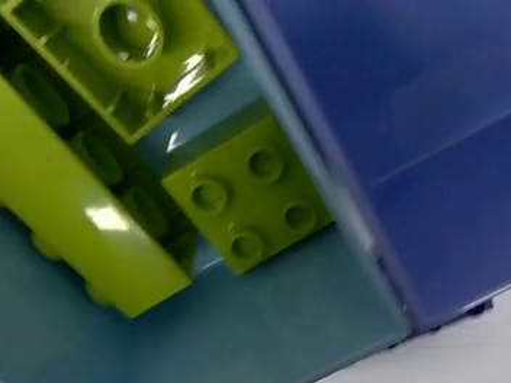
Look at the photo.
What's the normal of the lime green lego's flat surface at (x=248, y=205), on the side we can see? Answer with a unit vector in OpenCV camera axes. (0.02, 0.38, -0.93)
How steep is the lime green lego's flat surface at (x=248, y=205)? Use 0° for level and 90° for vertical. 1 deg
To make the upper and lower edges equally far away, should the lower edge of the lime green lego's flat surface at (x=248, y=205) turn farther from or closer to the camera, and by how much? turn it 24 deg closer to the camera
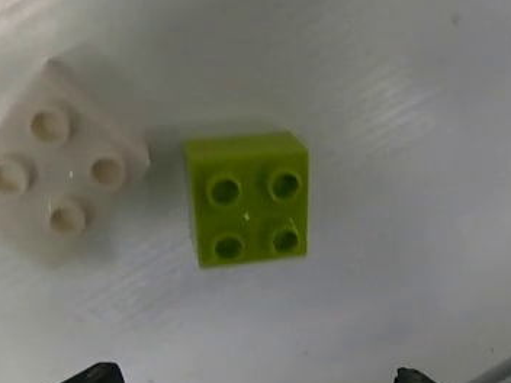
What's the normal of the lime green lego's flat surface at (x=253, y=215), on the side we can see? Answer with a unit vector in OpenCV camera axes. (0.19, 0.28, -0.94)
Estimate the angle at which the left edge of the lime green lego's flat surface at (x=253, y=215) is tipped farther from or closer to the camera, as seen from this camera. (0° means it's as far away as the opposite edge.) 11 deg closer
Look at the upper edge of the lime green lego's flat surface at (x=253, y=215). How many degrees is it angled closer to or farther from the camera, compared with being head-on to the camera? 19 deg closer
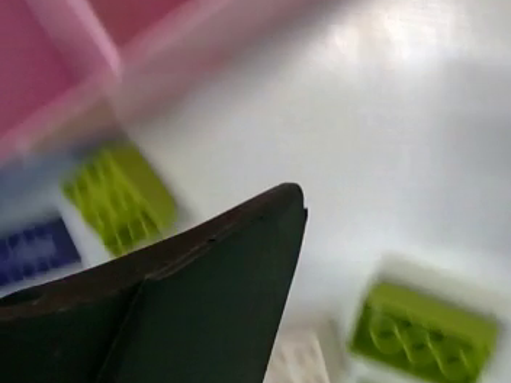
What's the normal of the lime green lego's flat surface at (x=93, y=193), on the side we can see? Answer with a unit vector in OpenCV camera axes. (-0.42, 0.27, -0.87)
